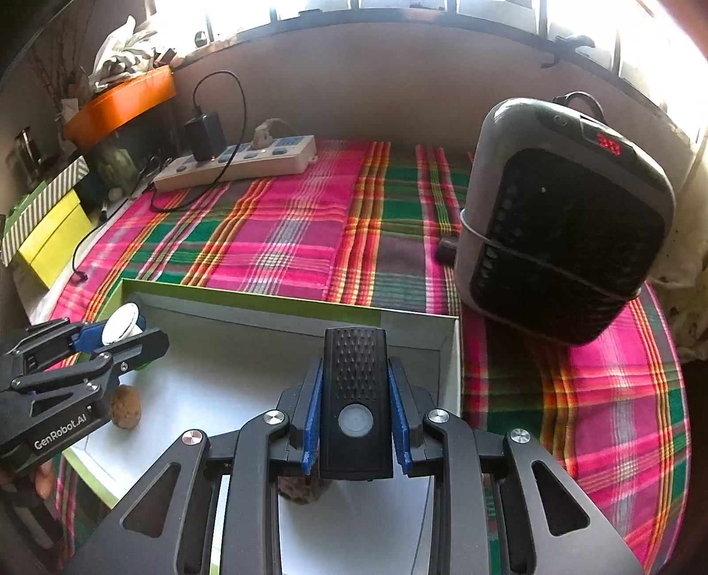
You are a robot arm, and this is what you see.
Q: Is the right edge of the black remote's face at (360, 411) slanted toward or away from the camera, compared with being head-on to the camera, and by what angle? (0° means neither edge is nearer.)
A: 2 degrees away from the camera.
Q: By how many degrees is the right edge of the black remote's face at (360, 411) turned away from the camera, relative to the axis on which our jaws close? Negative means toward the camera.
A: 0
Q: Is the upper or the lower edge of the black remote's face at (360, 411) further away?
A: The upper edge.
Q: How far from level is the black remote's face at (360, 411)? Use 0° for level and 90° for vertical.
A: 5 degrees.
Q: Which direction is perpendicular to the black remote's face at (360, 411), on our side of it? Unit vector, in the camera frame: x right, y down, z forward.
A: [0.01, -0.60, -0.80]
